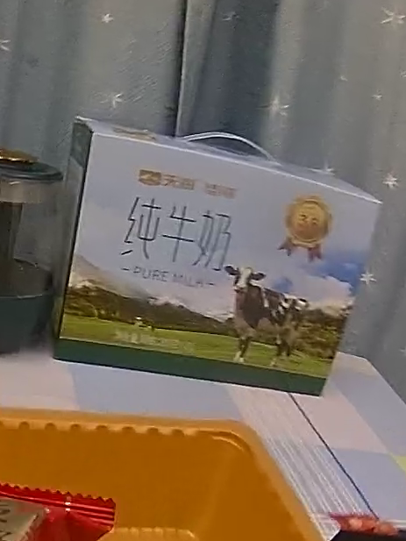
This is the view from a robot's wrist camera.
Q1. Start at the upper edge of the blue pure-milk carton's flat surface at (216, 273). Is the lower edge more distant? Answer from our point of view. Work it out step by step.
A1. Normal (right, down, forward): x=0.28, y=0.29, z=-0.92
Result: Yes

